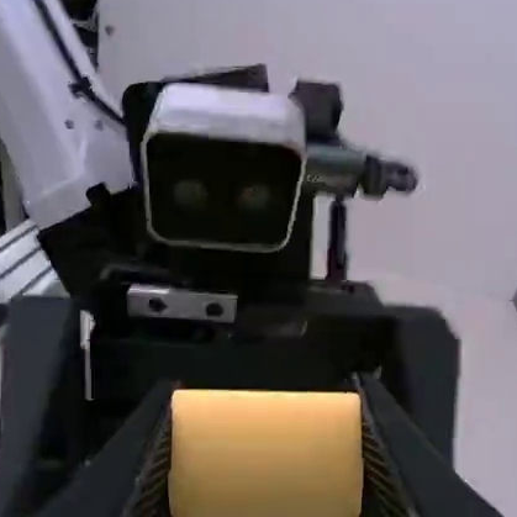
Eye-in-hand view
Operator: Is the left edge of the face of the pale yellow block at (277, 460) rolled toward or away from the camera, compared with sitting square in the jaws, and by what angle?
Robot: toward the camera by 5 deg
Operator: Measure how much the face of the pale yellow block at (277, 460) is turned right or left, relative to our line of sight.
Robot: right by 5 deg
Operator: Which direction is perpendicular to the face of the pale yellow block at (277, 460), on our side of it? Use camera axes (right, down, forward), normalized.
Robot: [0.05, -0.04, -1.00]
